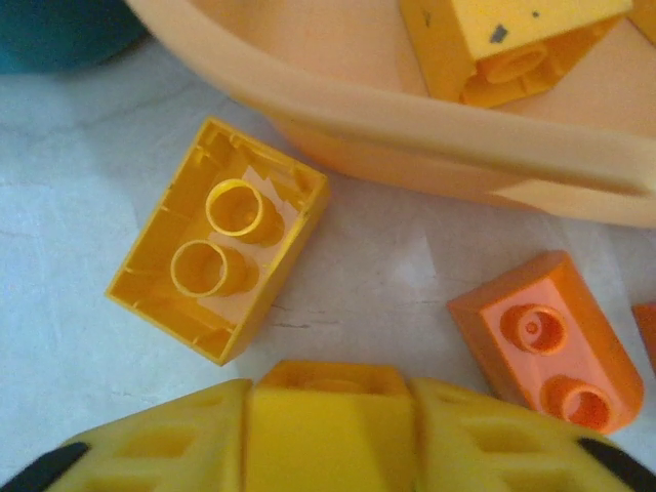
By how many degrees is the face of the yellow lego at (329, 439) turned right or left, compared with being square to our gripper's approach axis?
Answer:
Right by 3°
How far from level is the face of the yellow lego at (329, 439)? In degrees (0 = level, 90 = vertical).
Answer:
7°
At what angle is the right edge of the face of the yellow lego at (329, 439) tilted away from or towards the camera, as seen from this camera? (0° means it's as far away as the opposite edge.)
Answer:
Away by 2°
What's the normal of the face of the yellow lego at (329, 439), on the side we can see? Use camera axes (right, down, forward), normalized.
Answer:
[0.03, -0.18, -0.98]
